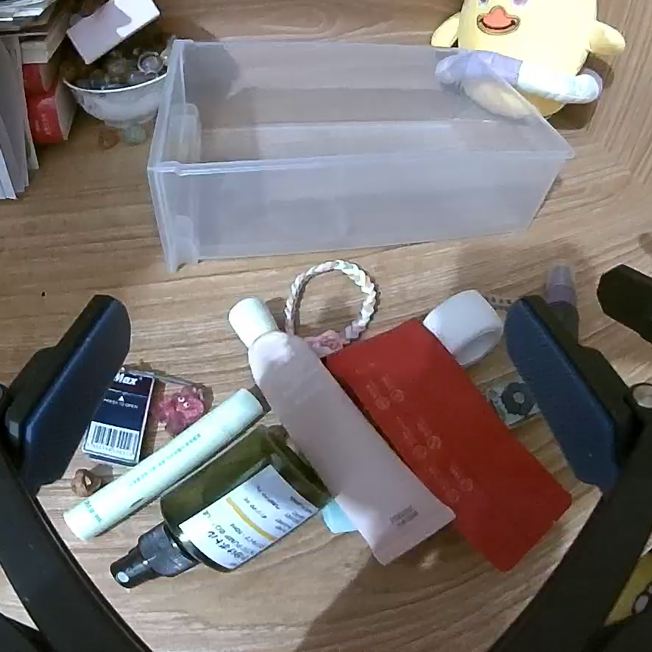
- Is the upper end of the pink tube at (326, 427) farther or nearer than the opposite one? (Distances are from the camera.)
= farther
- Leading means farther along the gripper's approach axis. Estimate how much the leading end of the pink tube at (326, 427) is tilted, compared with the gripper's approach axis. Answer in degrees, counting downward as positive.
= -15
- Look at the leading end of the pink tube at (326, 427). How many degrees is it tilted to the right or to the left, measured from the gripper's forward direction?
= left by 32 degrees
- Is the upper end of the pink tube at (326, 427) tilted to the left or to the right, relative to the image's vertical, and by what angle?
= left by 37 degrees
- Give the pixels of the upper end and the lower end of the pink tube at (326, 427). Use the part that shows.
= (239, 302) and (420, 544)
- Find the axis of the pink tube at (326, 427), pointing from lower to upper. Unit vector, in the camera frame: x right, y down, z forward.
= [-0.53, -0.66, 0.53]
